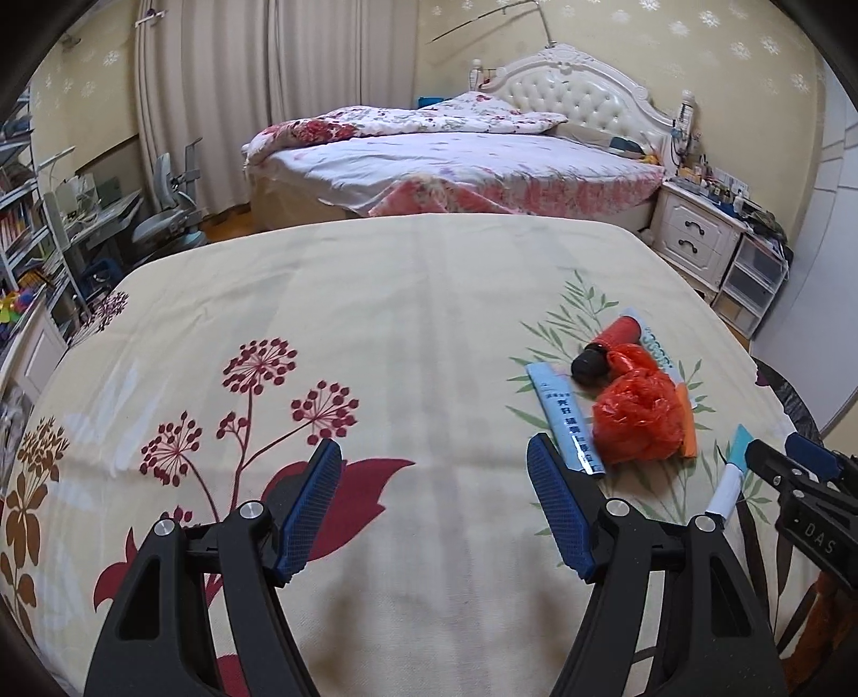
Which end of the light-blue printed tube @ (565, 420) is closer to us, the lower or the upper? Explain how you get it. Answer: Ends: upper (537, 359); lower (590, 481)
Axis, lower to upper (right, down, forward): [-0.04, -0.57, 0.82]
Result: Lower
